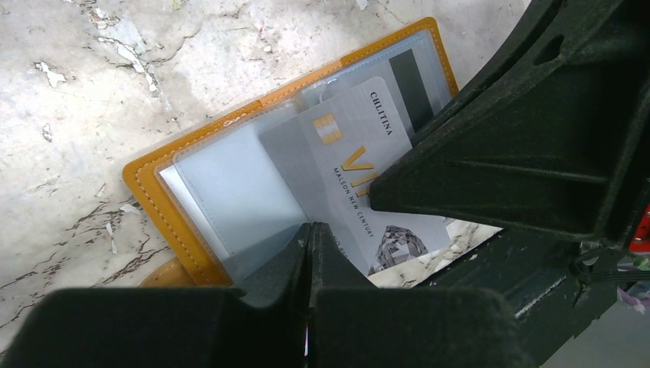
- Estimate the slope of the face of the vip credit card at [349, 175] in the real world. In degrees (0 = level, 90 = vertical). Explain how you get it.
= Normal (right, down, forward): x=0.01, y=0.31, z=-0.95
Up: x=0.42, y=0.10, z=-0.90
Result: 26 degrees.
